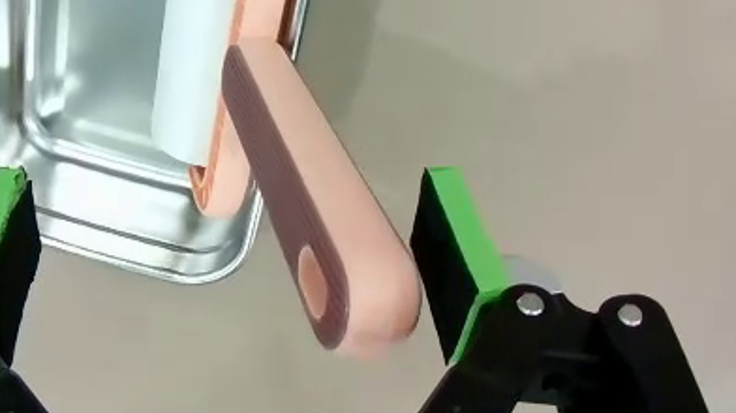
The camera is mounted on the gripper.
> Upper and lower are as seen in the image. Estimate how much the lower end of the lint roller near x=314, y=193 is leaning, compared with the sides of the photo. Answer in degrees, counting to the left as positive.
-25
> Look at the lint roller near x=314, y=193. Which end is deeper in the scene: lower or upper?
upper
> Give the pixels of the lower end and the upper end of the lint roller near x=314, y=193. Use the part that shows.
x=386, y=346 and x=241, y=40
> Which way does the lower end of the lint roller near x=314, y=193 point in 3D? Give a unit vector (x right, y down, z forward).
(0.35, 0.61, -0.71)
